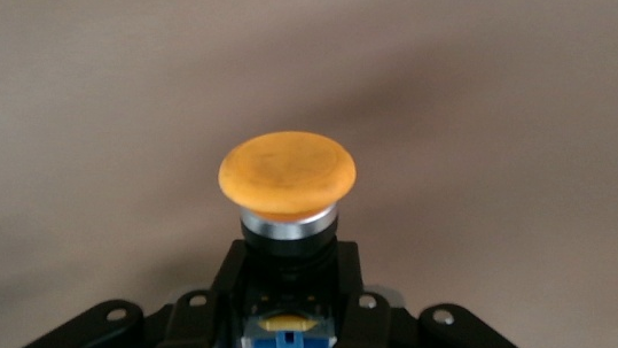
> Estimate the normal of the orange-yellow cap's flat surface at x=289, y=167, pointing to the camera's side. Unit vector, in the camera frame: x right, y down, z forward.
[-0.01, -0.73, -0.68]
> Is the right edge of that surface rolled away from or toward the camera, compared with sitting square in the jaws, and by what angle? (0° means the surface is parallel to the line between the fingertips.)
Away by 1°
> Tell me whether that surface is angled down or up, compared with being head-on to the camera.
Up
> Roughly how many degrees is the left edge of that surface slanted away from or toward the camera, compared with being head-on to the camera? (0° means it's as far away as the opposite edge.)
Away by 3°
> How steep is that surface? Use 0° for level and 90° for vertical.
74°
